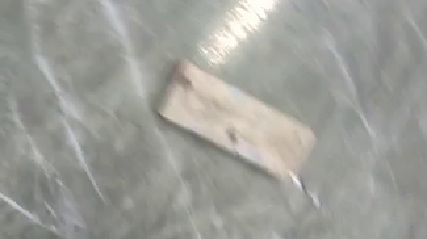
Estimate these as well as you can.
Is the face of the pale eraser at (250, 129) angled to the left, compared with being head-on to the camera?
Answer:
No.
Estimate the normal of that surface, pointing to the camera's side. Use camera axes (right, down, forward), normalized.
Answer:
[0.22, 0.19, -0.96]
